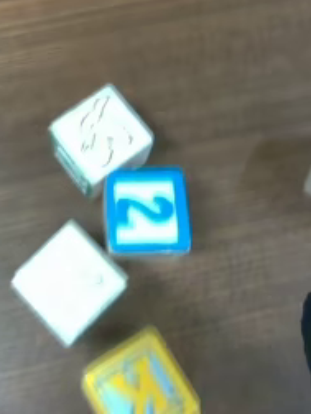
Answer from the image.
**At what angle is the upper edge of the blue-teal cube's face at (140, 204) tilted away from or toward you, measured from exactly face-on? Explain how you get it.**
Normal (right, down, forward): (0.06, -0.18, -0.98)
Result: 10° away from me

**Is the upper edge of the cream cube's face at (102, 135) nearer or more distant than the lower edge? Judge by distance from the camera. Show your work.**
Normal (right, down, forward): (0.11, -0.20, -0.97)
Result: More distant

